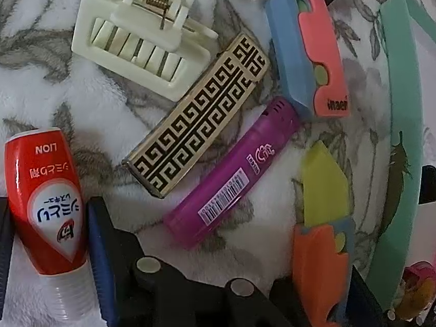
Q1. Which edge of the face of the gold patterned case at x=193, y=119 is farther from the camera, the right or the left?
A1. right

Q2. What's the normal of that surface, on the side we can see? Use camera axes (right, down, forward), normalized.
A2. [0.43, -0.03, -0.90]

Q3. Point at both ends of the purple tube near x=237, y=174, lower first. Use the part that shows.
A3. x=175, y=238 and x=291, y=104

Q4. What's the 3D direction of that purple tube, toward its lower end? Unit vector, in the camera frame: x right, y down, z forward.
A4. [-0.66, 0.67, -0.34]

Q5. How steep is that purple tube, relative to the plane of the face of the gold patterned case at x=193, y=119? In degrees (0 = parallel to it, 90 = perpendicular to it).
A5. 0 degrees

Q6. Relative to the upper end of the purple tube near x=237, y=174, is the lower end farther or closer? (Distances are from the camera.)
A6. closer

